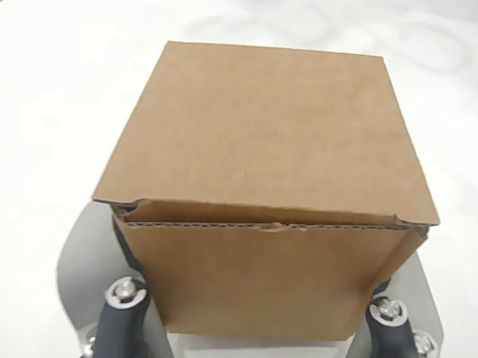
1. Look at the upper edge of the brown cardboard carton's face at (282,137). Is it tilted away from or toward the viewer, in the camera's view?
away
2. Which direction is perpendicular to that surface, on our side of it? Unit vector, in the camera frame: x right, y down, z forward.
x=0.00, y=-0.69, z=-0.72
